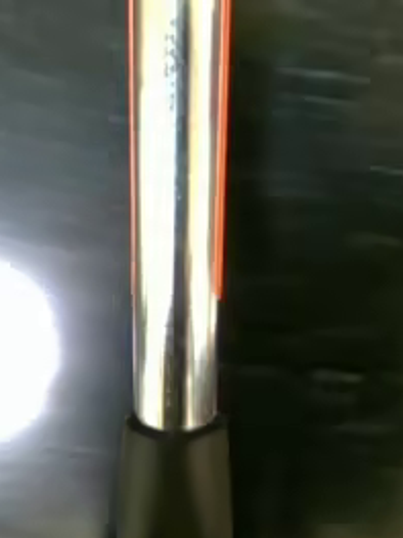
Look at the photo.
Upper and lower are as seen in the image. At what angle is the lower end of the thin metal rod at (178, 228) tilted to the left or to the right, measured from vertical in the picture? 1 degree to the left
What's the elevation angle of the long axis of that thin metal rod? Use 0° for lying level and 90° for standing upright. 4 degrees
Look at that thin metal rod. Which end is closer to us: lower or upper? the upper end
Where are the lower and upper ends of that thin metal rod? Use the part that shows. (175, 430) and (180, 0)
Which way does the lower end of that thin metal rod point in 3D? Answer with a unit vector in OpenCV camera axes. [-0.02, 0.98, 0.20]
